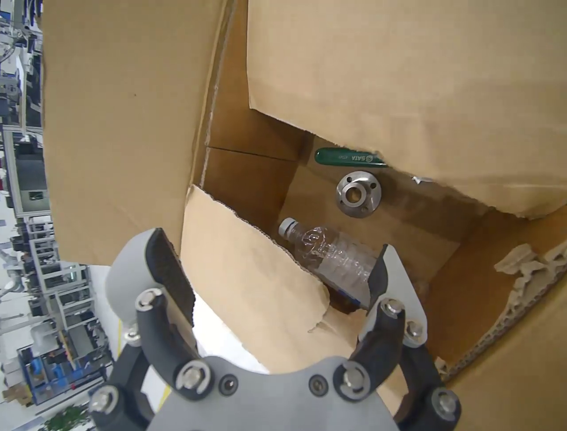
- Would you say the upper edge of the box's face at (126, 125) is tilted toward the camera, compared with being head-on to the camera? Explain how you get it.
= Normal (right, down, forward): (0.26, 0.54, -0.80)
Result: yep
